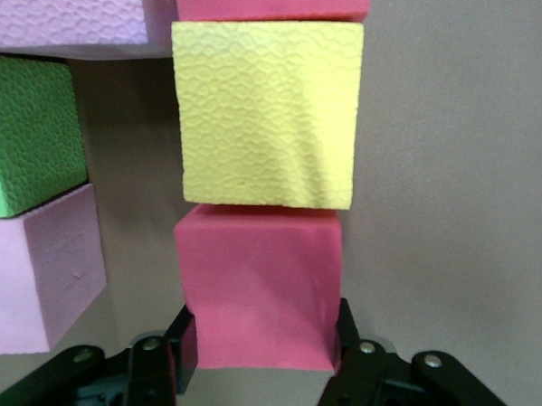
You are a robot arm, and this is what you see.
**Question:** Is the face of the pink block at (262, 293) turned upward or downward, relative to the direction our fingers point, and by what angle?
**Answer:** 9° down

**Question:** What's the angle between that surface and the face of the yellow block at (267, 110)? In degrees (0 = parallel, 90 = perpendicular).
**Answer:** 3°

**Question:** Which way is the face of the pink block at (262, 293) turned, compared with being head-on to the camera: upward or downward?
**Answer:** Down

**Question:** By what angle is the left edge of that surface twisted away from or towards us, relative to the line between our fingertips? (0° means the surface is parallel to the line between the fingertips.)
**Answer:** 3° away

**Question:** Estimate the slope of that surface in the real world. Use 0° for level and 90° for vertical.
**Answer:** 2°

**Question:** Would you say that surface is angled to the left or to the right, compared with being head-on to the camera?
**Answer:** Left

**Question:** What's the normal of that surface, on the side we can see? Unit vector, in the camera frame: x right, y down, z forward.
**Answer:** [-0.11, 0.28, -0.96]

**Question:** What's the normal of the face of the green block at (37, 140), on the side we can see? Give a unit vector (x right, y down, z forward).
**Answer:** [1.00, 0.00, -0.02]

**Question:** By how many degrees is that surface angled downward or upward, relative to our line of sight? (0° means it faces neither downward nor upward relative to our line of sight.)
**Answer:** 4° up

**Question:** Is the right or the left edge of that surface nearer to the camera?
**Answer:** Left

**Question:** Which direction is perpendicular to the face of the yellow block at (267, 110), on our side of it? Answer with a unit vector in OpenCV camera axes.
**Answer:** [-0.13, 0.32, -0.94]

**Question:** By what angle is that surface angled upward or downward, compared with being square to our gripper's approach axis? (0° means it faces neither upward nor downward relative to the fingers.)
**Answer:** 12° down

